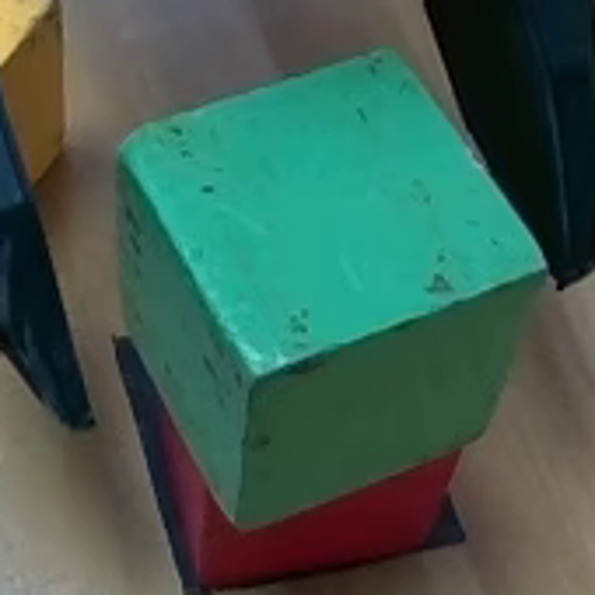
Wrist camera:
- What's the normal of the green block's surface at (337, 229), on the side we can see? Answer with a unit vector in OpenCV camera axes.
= (0.08, -0.60, -0.80)
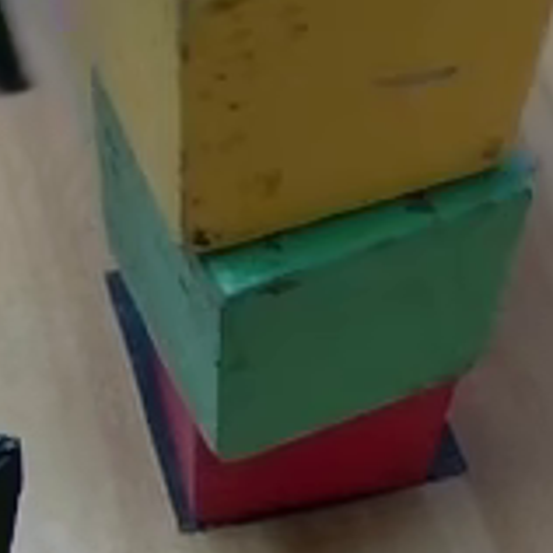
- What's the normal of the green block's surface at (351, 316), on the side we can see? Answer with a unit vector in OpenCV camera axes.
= (0.40, 0.75, -0.53)
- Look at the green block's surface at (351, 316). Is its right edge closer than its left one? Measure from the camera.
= No.
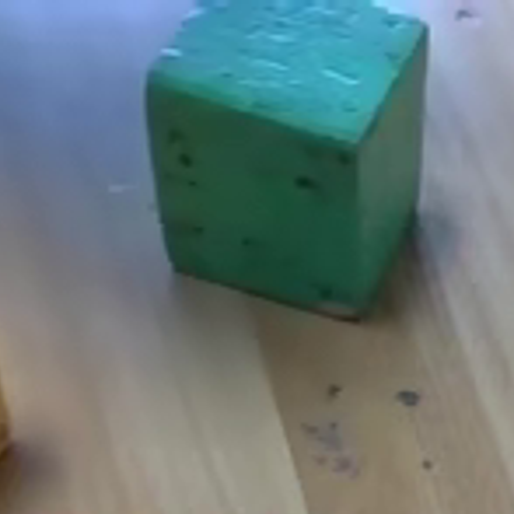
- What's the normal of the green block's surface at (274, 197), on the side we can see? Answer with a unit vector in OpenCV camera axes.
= (-0.37, 0.61, -0.71)
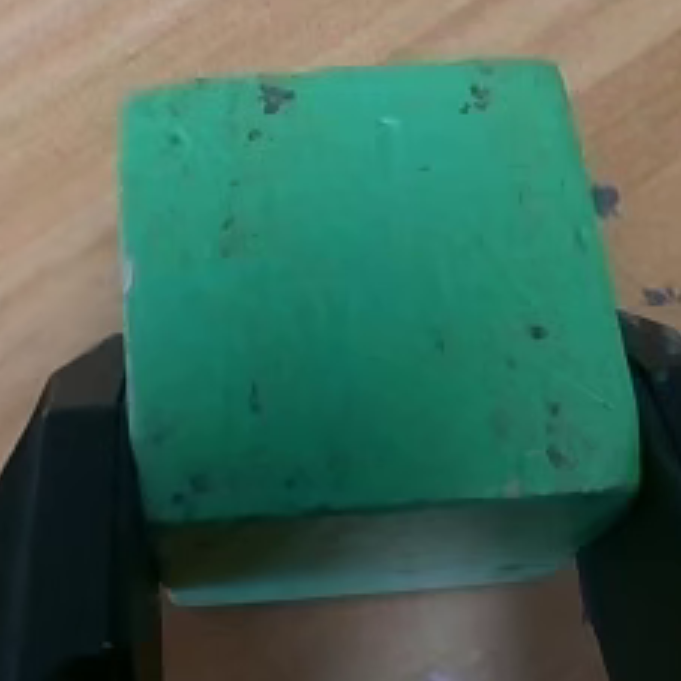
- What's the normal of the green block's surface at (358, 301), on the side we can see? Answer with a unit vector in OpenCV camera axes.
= (0.07, -0.34, -0.94)
